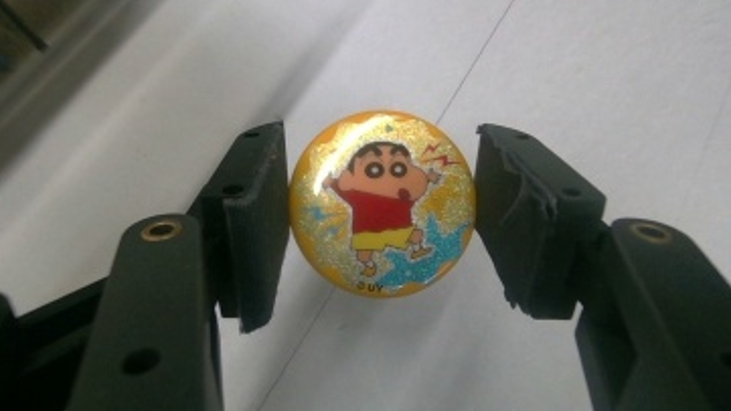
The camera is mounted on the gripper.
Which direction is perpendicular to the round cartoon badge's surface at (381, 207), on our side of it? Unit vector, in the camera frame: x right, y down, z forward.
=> (0.06, -0.08, -1.00)
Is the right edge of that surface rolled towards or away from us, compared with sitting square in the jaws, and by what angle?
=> away from us by 2 deg
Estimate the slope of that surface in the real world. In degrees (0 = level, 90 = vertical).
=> 12 deg
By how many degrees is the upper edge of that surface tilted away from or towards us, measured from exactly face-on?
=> away from us by 4 deg
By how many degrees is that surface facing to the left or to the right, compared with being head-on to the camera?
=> to the right by 5 deg
